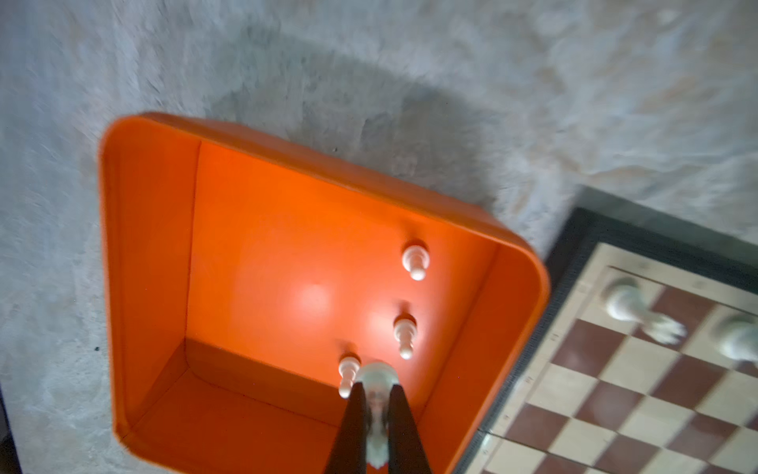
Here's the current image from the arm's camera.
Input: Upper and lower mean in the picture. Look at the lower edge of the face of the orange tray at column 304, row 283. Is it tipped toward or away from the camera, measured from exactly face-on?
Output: Away
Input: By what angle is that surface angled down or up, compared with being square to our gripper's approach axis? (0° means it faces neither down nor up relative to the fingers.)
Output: Up by 8 degrees
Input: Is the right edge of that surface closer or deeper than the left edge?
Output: Closer
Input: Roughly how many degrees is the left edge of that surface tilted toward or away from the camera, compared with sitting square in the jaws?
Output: Away by 6 degrees
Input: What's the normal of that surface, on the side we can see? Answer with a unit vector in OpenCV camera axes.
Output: [-0.08, 0.29, -0.95]
